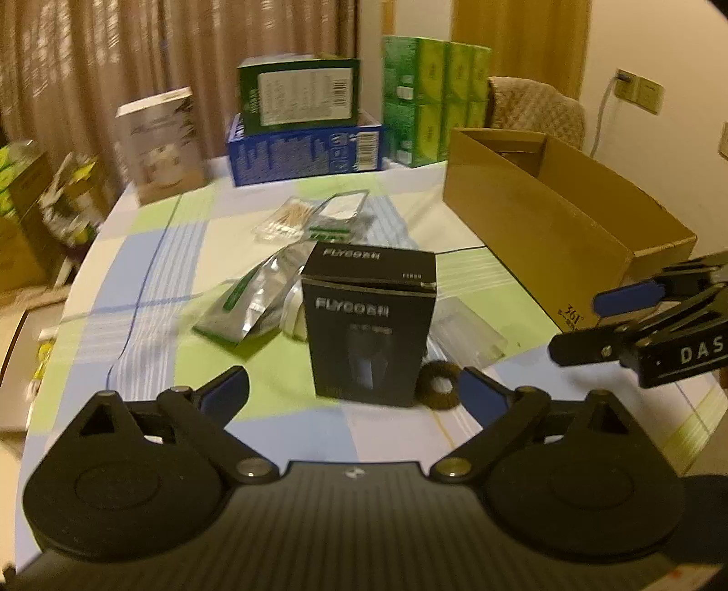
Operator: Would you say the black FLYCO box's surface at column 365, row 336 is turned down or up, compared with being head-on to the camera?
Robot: Down.
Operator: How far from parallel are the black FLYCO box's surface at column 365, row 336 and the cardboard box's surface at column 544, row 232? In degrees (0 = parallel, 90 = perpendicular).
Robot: 66 deg.
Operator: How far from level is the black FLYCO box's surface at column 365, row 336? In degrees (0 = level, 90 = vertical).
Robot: 87 deg.
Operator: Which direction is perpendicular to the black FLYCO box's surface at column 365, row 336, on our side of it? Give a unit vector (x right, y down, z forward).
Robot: [-0.11, 0.64, -0.76]
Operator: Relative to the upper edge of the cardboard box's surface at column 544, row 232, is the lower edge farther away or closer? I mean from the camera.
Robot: Farther away.
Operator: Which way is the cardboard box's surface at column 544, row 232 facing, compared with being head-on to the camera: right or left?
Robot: Left.
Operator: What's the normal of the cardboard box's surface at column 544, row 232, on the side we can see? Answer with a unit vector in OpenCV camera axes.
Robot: [-0.95, 0.22, -0.21]
